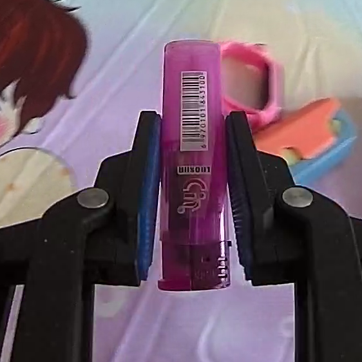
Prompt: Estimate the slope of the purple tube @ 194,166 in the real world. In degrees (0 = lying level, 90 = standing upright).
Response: 20 deg

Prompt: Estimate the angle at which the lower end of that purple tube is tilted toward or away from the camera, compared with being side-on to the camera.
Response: 4 deg toward the camera

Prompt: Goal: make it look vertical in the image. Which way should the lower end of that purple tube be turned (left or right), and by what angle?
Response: turn it 1 deg left

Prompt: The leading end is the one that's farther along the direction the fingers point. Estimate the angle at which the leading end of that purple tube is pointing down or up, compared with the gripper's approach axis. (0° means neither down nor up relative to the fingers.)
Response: 51 deg up

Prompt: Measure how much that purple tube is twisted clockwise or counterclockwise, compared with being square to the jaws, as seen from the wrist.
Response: 1 deg counterclockwise

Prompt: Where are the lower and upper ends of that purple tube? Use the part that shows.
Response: 195,290 and 192,40

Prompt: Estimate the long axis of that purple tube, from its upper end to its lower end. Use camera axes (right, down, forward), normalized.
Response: [0.00, 1.00, -0.02]

